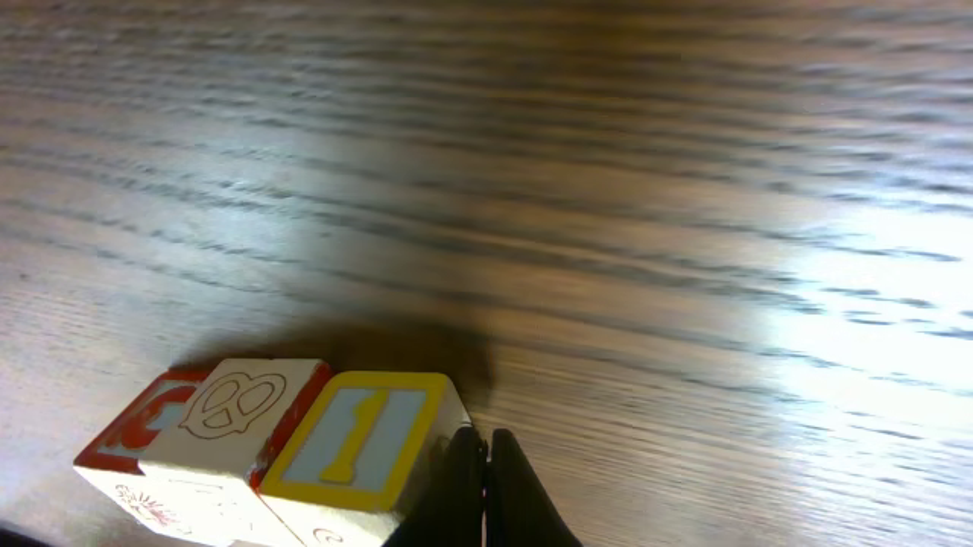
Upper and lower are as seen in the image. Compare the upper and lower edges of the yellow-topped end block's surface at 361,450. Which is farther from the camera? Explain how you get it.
Normal (right, down, forward): [-0.28, -0.77, -0.58]
Result: Upper.

